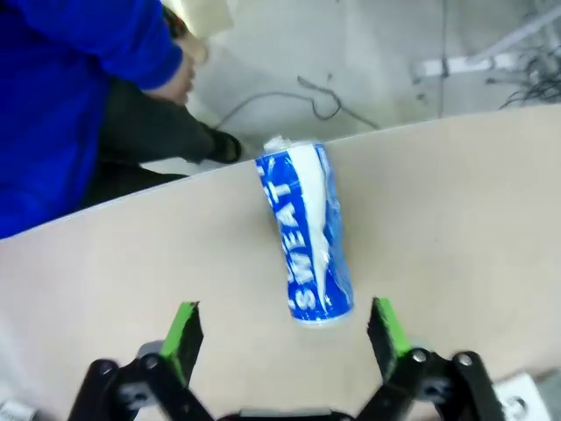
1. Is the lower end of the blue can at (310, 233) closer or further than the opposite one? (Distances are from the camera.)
Further
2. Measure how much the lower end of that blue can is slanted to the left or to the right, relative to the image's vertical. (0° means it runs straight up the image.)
To the right by 10°
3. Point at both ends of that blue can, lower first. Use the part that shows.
(325, 322) and (294, 144)
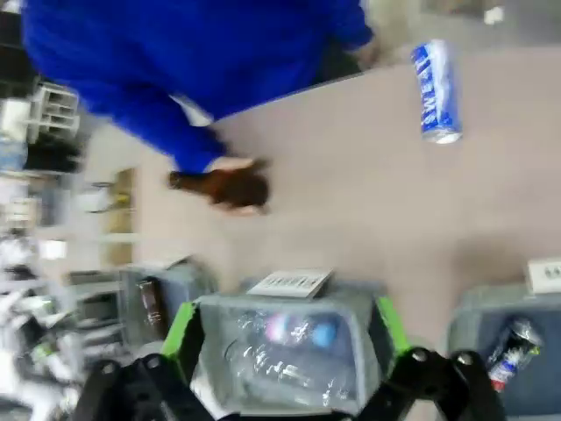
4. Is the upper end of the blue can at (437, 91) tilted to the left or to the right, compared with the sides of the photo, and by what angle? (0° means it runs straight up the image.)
To the left by 8°
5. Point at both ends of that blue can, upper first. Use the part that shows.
(428, 40) and (442, 143)
